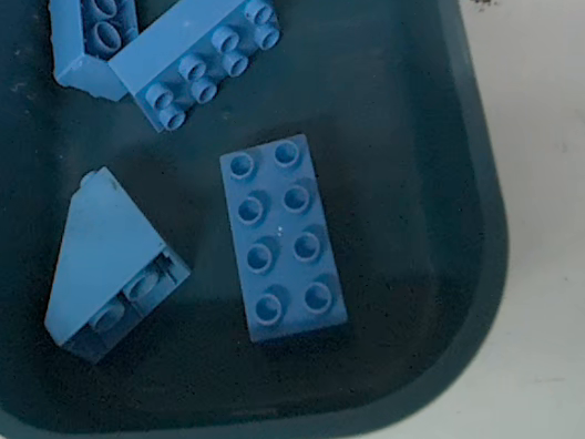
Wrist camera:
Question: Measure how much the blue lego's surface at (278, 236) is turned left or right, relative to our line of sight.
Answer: Left by 12 degrees

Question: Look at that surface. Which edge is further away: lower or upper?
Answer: Upper

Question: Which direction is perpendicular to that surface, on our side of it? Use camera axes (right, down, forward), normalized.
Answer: x=-0.18, y=-0.30, z=-0.93

